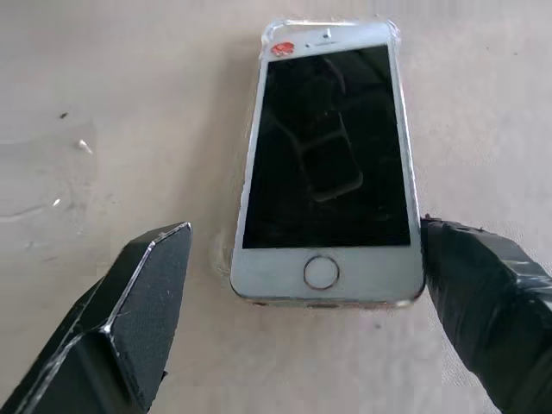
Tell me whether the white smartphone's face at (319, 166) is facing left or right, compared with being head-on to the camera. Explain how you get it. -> Normal (right, down, forward): (-0.22, -0.46, -0.86)
Result: Left
